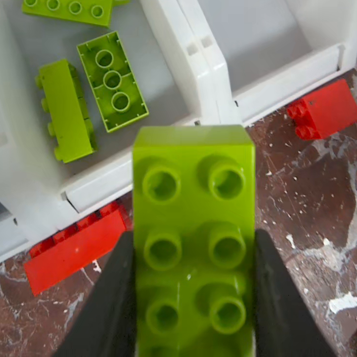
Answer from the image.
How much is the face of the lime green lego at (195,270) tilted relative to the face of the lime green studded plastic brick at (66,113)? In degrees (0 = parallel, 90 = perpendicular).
14°
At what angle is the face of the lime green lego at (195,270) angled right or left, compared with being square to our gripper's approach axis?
0°
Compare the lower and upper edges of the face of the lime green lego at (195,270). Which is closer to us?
Upper
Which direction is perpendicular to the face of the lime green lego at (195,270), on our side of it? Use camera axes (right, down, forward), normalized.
x=-0.03, y=0.32, z=-0.95
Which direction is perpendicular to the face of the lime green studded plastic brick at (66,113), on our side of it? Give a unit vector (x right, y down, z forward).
x=0.07, y=0.10, z=-0.99
